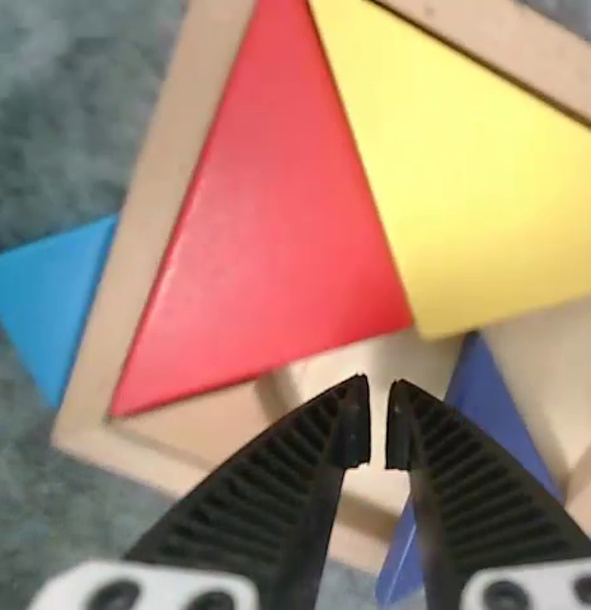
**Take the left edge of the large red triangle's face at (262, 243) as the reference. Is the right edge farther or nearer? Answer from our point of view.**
Nearer.

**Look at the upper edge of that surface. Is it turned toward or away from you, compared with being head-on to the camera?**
Toward me.

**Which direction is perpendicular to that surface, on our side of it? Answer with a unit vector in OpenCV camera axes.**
x=-0.19, y=0.36, z=-0.92

